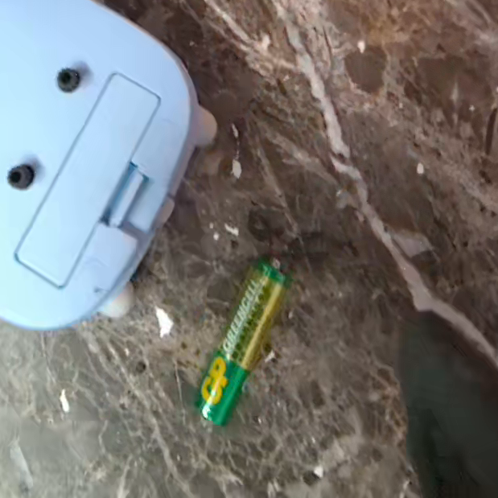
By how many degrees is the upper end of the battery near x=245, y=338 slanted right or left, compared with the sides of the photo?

24° right.

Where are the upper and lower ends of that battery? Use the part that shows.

x=279, y=263 and x=207, y=420

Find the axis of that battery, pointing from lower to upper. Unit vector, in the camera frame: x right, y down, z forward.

x=0.48, y=-0.88, z=-0.02

